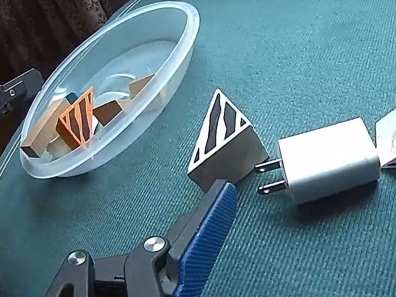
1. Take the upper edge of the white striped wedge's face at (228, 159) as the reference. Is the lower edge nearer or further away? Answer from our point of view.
Further away
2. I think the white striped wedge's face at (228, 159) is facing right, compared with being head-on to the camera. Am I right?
Yes
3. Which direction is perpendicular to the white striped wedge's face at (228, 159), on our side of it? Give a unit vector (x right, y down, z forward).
x=0.37, y=0.54, z=-0.75
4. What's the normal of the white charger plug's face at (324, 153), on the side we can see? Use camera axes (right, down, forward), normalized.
x=-0.43, y=-0.56, z=-0.71
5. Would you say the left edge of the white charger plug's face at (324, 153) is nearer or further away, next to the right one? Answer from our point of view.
Further away
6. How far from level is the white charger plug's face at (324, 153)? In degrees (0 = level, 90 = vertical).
3 degrees
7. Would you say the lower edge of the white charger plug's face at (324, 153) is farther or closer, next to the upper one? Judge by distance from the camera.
Closer
